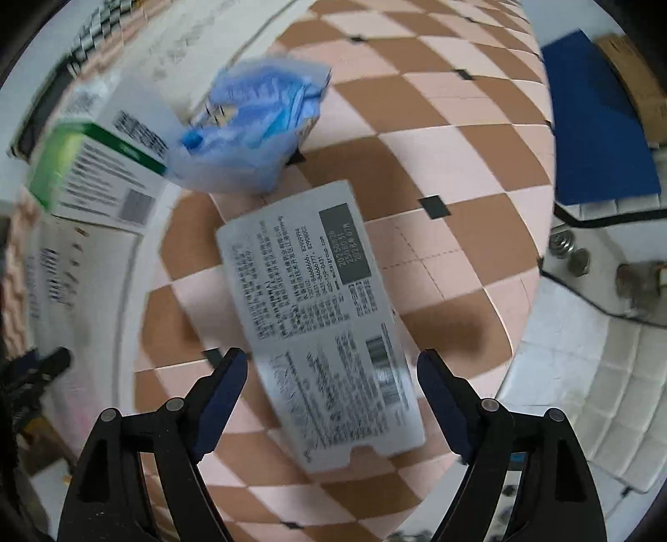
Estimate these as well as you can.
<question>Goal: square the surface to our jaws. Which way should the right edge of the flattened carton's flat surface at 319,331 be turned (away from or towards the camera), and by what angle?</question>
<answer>turn it 3° away from the camera</answer>
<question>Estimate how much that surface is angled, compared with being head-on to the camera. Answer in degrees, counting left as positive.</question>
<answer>5</answer>
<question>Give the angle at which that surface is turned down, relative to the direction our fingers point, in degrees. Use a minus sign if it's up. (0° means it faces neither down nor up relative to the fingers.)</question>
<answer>-12</answer>
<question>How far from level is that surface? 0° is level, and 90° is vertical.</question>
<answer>2°</answer>
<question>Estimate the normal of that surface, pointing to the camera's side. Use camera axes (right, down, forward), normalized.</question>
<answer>(-0.04, 0.00, -1.00)</answer>
